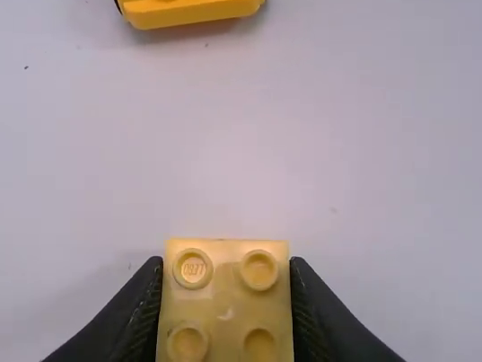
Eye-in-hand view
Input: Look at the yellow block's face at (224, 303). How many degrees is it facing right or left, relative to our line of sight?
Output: Left by 4°.
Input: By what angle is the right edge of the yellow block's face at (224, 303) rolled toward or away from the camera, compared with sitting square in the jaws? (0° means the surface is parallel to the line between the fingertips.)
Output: Toward the camera by 4°.
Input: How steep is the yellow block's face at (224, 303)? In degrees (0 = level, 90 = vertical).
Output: 2°.
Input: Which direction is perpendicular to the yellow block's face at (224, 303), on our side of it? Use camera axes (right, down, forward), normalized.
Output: x=-0.02, y=-0.30, z=-0.96
